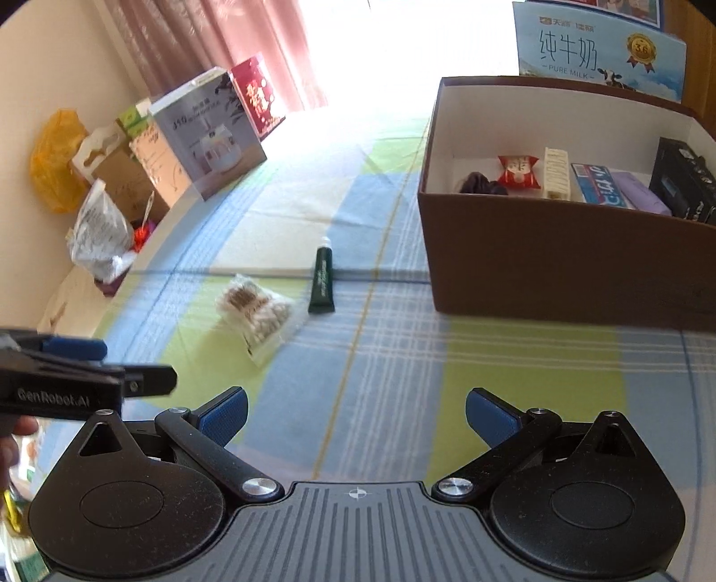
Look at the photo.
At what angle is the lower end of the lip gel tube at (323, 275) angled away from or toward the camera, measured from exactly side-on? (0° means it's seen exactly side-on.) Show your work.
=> Ends: lower (320, 313); upper (326, 237)
Axis, upper to lower (right, down, forward): (0.00, 0.85, -0.53)
Result: toward the camera by 35°
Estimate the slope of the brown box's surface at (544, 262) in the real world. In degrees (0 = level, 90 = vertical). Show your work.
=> Normal (right, down, forward): (-0.25, 0.81, -0.54)
Up: (-0.24, -0.60, -0.76)
Result: 89°
